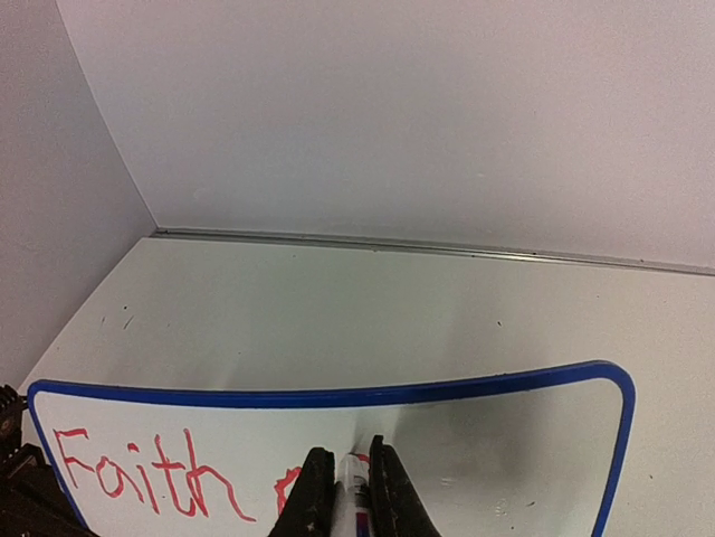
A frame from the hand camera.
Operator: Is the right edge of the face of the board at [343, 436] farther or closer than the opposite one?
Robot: closer
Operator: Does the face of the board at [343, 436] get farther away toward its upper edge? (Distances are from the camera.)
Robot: no
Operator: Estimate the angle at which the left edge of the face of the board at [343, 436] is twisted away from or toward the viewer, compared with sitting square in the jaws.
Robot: 7° away
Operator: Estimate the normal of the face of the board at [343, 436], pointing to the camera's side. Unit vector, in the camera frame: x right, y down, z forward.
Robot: [-0.10, 0.17, -0.98]
